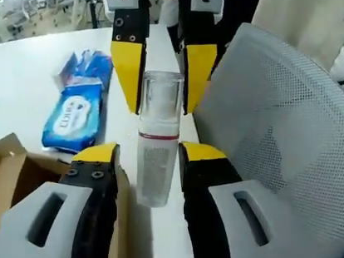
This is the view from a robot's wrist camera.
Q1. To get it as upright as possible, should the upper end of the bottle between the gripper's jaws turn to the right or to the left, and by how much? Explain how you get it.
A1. Ends: upper [164, 71]; lower [152, 206]
Axis, lower to upper (right, down, forward): (0.09, -0.91, -0.40)
Up: (0.05, -0.56, -0.83)
Result: turn it left by 5 degrees

